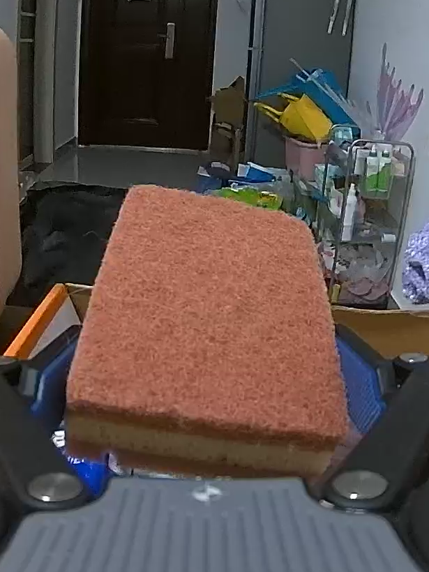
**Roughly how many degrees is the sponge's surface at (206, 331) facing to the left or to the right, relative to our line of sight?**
13° right

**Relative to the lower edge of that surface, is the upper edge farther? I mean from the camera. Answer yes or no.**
yes

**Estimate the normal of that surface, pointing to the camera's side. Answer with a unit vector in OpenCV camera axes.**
(0.17, -0.76, -0.62)

